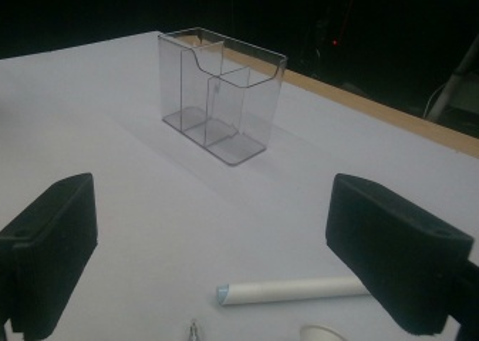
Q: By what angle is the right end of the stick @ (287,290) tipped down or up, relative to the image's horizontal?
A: up by 4°
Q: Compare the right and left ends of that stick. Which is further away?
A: the right end
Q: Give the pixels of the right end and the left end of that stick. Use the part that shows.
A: (366,284) and (216,296)
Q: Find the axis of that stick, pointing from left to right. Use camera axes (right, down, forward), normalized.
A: x=0.95, y=-0.03, z=0.30
